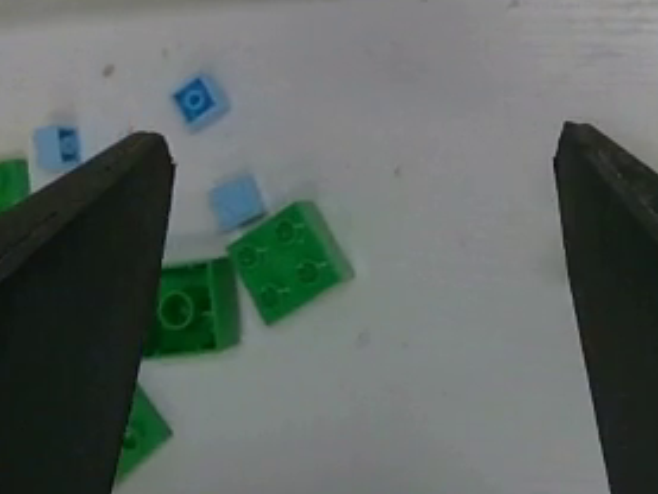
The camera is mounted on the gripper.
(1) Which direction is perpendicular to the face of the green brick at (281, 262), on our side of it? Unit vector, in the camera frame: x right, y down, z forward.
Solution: x=-0.23, y=0.07, z=-0.97
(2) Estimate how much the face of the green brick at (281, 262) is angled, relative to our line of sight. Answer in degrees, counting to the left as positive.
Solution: 16
